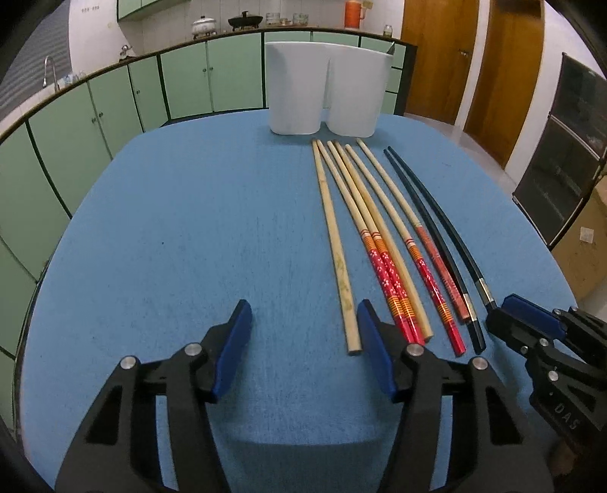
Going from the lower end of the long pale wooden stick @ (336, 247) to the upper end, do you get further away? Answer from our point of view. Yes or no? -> Yes
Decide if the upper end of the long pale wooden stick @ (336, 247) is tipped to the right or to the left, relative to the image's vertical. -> Left
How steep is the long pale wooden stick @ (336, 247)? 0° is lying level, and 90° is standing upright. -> 0°
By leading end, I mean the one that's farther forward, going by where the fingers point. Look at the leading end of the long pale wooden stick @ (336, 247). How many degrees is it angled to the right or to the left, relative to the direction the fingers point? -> Left by 4°
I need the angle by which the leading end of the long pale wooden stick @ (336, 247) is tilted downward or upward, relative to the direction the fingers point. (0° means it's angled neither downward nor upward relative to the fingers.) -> Up by 35°
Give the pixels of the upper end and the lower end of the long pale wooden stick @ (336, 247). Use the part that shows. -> (313, 140) and (355, 354)
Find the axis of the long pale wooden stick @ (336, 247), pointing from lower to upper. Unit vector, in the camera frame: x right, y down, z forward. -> x=-0.06, y=-0.77, z=0.64
